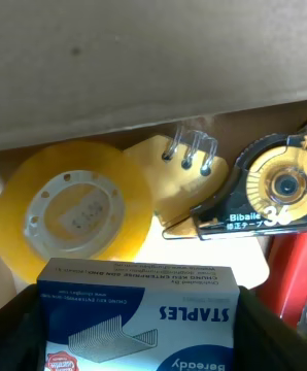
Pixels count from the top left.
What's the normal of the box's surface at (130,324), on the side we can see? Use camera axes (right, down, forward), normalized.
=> [-0.03, 0.20, -0.98]
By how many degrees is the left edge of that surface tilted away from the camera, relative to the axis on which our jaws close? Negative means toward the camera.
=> 5
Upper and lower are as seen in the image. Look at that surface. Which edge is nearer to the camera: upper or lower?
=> the upper edge
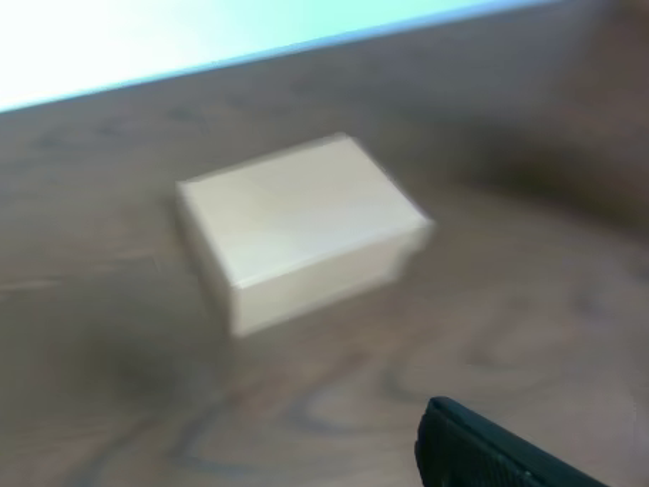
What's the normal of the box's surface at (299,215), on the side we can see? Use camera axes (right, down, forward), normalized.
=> [0.18, -0.60, -0.78]
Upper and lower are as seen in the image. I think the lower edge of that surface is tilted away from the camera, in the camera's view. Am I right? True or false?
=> false
